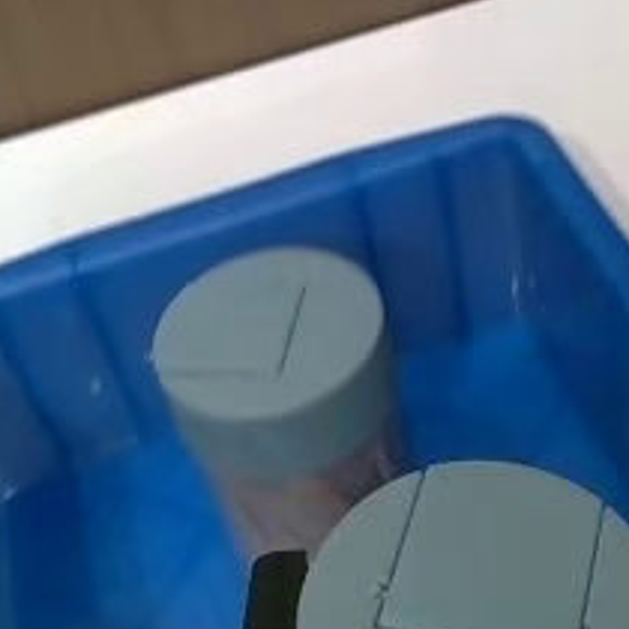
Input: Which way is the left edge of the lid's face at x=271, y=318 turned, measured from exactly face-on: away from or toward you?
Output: away
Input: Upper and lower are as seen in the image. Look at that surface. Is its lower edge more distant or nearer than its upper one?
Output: nearer
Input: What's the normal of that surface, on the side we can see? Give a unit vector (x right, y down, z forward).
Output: [-0.13, -0.69, -0.71]
